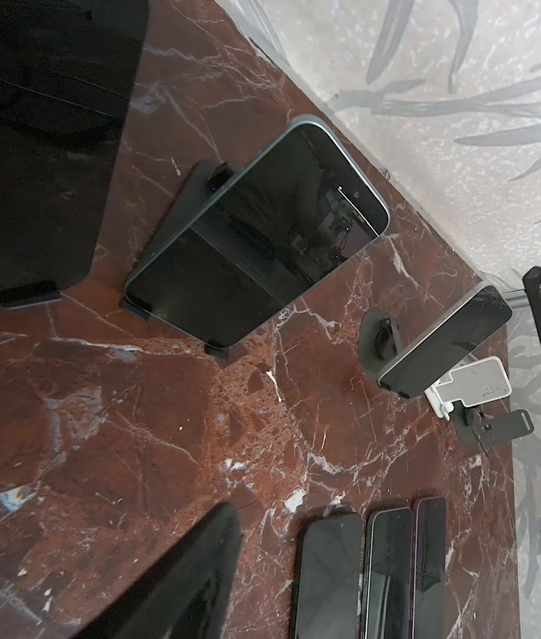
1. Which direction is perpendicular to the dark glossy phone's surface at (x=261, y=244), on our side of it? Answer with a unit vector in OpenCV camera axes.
[-0.04, 0.71, -0.70]
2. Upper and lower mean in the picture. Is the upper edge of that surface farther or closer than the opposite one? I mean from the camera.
Closer.
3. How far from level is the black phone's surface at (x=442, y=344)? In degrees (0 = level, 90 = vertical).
56°.
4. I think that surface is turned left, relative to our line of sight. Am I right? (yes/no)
No.
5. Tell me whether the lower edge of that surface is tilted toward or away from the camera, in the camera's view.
Away from the camera.
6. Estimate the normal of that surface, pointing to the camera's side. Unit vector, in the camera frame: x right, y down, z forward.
[0.11, 0.66, -0.74]
